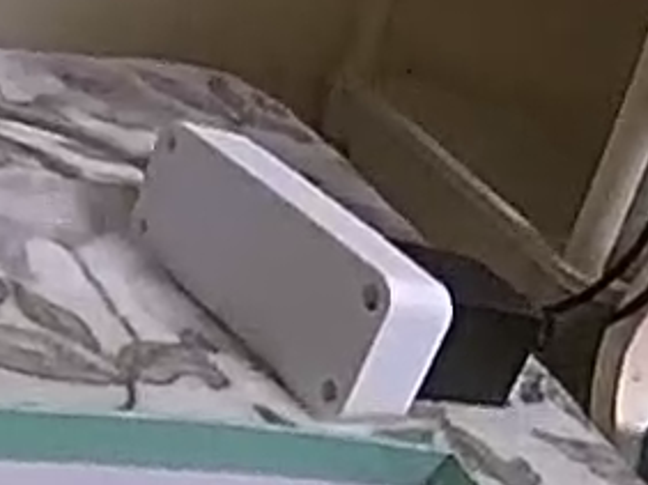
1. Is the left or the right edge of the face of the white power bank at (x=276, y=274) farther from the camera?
The left edge
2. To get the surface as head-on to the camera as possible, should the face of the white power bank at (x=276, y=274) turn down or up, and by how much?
Turn it down by 7 degrees
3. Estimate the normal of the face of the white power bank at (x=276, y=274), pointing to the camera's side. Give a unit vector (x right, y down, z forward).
(-0.69, -0.11, -0.72)
